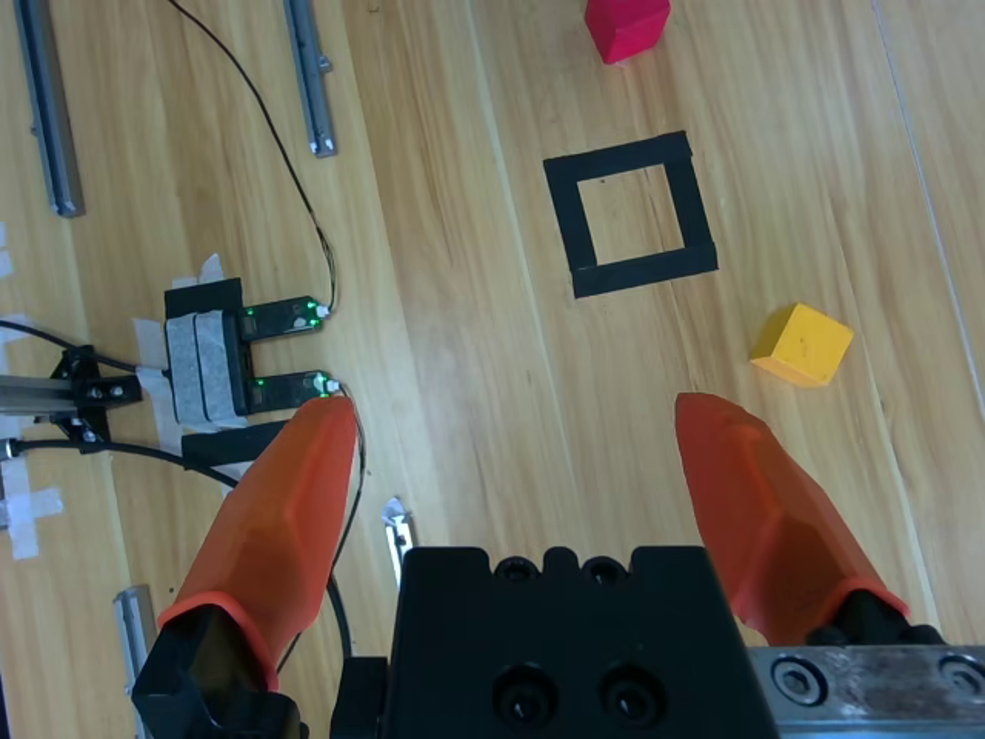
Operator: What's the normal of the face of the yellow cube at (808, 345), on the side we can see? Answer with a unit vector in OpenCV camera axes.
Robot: x=-0.04, y=-0.09, z=-1.00
